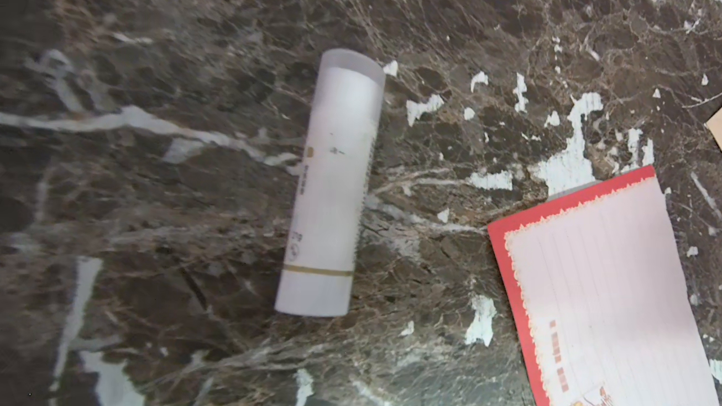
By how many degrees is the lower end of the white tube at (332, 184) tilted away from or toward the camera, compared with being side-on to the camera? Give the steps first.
Ends: lower (309, 316); upper (355, 52)
Axis, upper to lower (right, down, forward): x=-0.17, y=0.98, z=-0.12
Result: 9 deg toward
